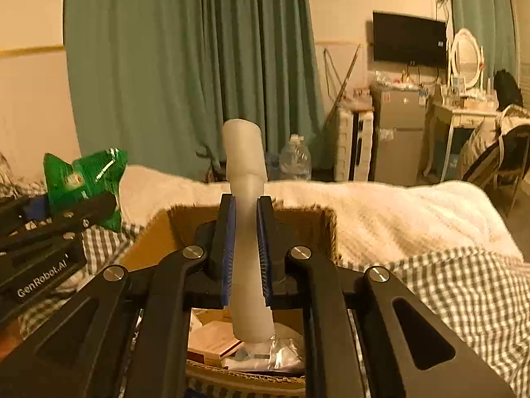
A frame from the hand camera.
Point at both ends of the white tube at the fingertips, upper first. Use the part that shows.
244,119 and 249,343
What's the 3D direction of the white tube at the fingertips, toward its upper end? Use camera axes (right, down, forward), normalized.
[-0.04, -1.00, 0.08]
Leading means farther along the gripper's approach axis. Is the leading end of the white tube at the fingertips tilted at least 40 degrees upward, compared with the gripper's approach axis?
Yes
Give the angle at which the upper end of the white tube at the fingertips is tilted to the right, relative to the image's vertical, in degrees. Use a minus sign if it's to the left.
-1
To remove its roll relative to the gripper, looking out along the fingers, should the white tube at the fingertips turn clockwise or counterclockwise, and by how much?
Turn it 2 degrees clockwise
